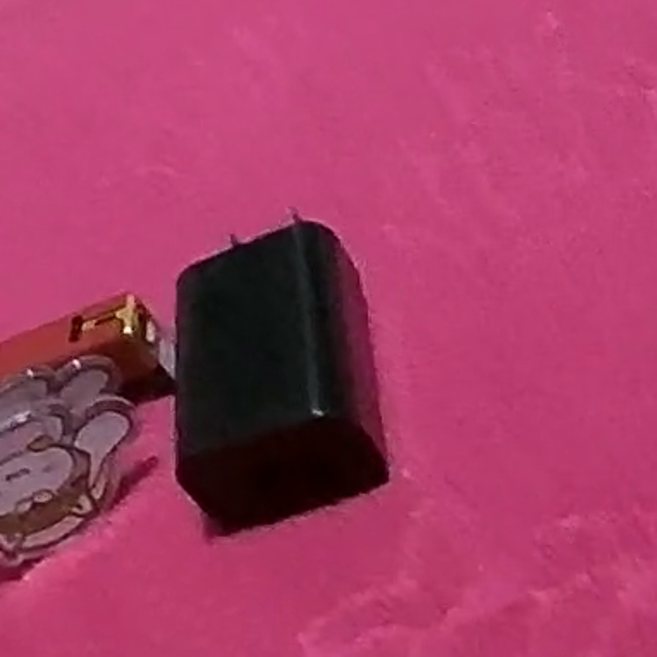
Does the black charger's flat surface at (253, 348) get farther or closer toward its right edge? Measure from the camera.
closer
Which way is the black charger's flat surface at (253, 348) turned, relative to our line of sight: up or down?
up
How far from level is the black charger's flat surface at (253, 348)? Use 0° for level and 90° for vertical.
2°
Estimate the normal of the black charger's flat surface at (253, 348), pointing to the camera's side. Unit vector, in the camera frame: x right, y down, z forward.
x=-0.41, y=-0.59, z=-0.70
